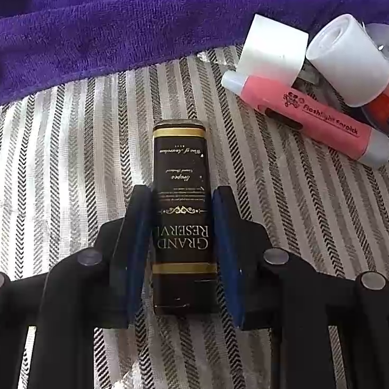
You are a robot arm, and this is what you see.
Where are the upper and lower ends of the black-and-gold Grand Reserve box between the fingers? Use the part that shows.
181,119 and 185,316

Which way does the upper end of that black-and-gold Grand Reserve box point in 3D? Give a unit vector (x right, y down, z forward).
x=-0.03, y=-0.96, z=0.27

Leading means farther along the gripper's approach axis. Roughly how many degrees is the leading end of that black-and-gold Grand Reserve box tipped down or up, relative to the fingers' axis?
Up by 44 degrees.

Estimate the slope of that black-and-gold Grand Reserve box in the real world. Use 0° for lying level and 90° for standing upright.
2 degrees.

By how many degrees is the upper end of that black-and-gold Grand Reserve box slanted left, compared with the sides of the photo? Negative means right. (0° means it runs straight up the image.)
1

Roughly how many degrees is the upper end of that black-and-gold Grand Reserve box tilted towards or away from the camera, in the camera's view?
Away by 13 degrees.

